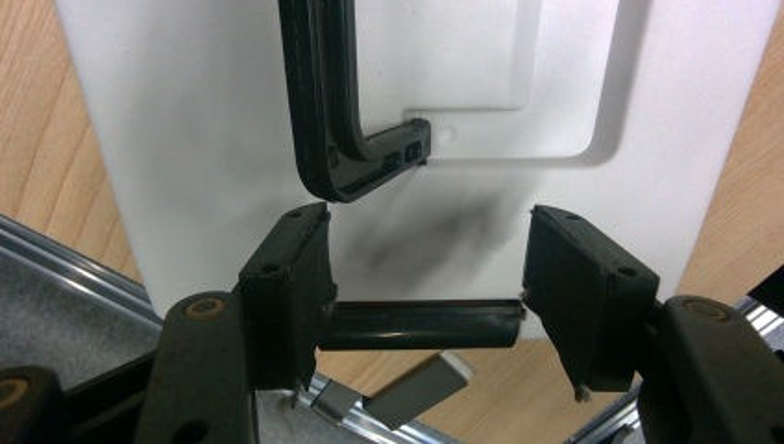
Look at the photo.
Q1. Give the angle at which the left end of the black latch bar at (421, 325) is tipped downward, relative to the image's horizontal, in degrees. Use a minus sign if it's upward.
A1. 0

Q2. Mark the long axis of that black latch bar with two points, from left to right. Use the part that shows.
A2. (319, 325) and (527, 325)

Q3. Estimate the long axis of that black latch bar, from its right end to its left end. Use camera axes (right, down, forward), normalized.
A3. [-1.00, 0.00, 0.02]

